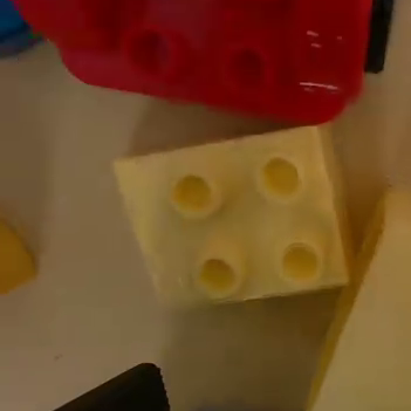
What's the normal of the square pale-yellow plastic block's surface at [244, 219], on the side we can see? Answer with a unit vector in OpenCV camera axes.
(-0.37, 0.29, -0.88)
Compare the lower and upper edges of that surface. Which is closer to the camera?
The upper edge.
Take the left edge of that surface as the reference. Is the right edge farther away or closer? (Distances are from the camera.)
Closer.
